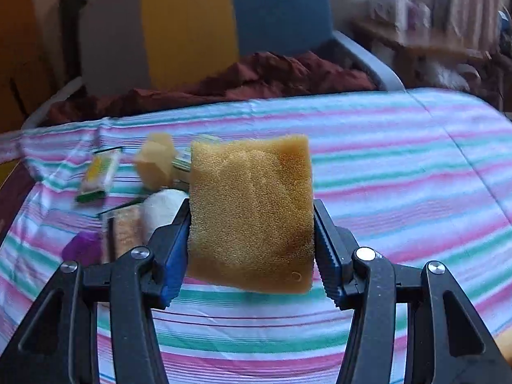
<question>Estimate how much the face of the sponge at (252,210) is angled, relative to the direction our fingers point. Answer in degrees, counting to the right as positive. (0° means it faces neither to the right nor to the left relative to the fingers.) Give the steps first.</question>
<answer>Normal (right, down, forward): (0.03, -0.25, -0.97)
Fingers: (-0.02, -0.45, 0.89)
Result: 1</answer>
